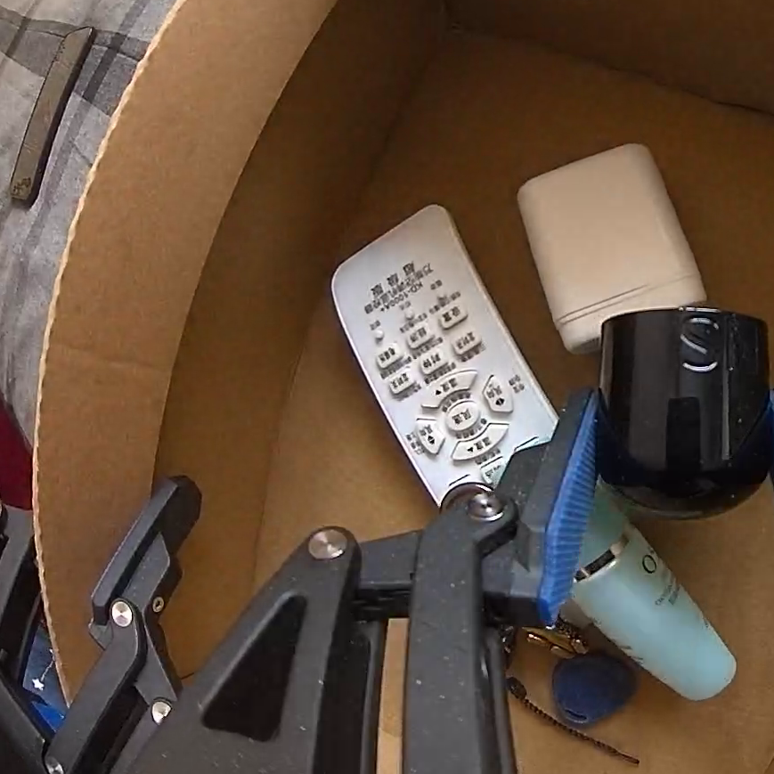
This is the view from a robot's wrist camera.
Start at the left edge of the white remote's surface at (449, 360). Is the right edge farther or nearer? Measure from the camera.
Nearer
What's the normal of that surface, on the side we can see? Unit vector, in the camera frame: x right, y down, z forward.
[-0.46, 0.08, -0.89]
